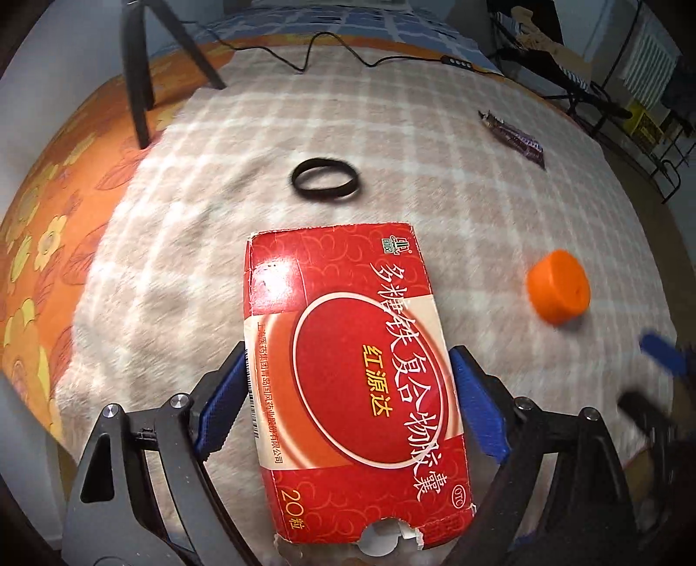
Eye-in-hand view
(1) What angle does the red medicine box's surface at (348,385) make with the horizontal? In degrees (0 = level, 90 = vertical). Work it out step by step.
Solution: Normal (right, down, forward): x=0.08, y=-0.40, z=-0.91
Up: x=0.09, y=-0.38, z=-0.92
Result: 1 deg.
